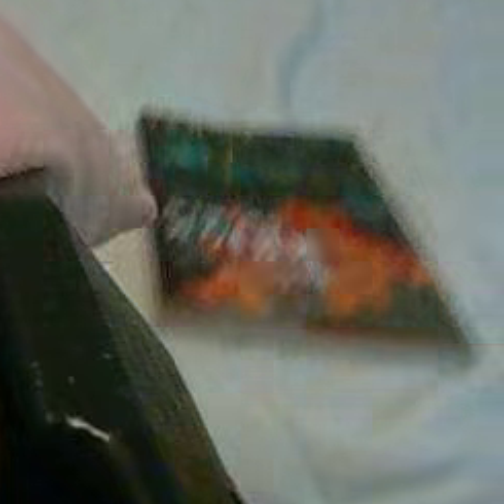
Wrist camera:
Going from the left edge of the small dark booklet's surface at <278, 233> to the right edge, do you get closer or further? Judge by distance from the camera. Further
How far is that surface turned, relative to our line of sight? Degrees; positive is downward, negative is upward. -55
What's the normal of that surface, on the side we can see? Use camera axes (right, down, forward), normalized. x=0.20, y=-0.79, z=-0.58
